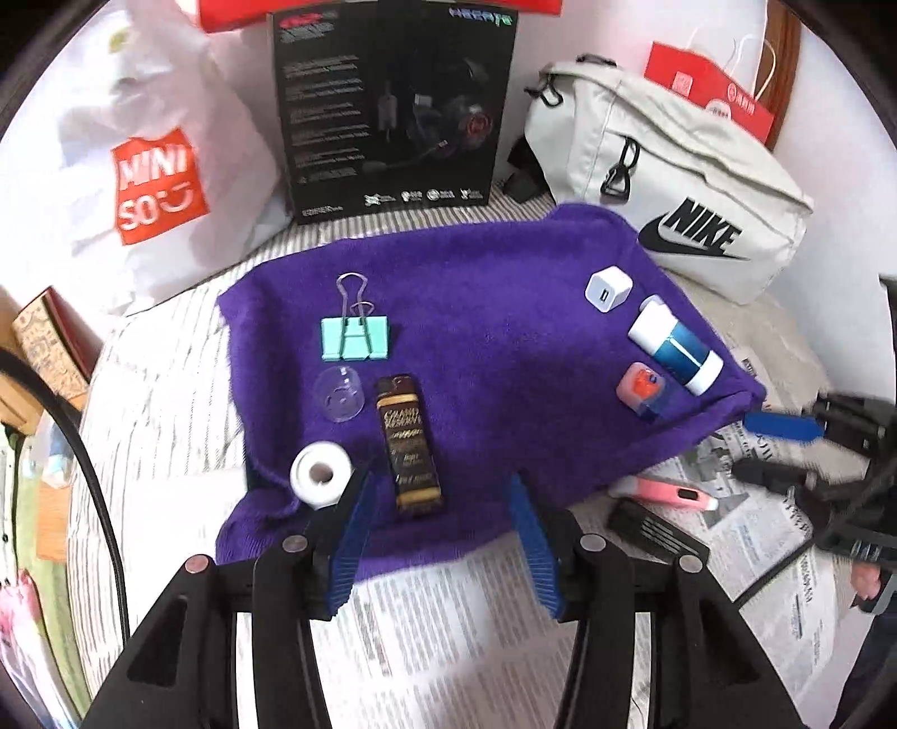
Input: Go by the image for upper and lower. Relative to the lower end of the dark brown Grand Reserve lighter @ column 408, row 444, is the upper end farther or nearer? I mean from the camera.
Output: Farther
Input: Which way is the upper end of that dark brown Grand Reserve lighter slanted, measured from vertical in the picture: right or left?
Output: Left
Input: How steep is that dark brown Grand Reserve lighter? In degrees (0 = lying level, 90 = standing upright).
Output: 1 degree
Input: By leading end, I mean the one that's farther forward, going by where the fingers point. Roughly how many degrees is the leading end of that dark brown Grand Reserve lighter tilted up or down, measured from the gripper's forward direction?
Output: Up by 43 degrees
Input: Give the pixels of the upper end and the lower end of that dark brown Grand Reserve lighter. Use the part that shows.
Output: column 393, row 375 and column 424, row 513
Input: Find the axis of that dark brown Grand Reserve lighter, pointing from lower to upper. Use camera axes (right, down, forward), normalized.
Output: [-0.25, -0.79, 0.55]
